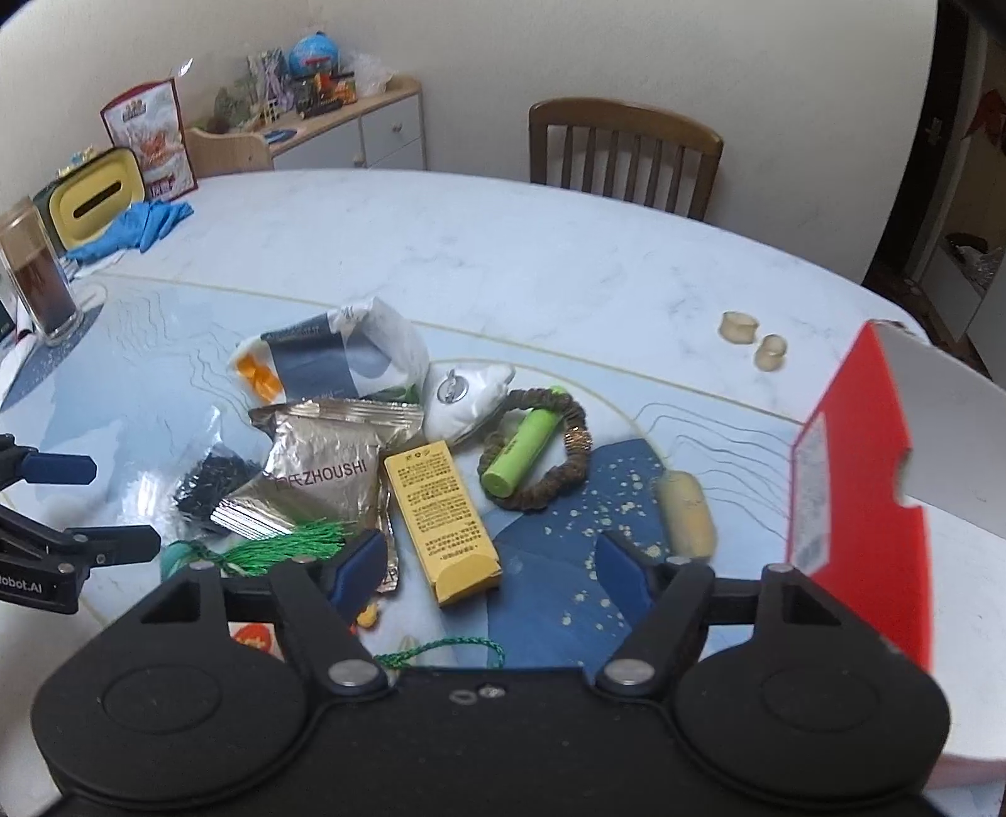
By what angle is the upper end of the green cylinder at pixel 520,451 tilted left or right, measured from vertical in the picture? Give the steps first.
Ends: upper 550,407; lower 491,495
Result: 34 degrees right
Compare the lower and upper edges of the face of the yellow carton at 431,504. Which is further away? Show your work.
Normal (right, down, forward): [-0.01, -0.67, -0.75]
Result: the upper edge
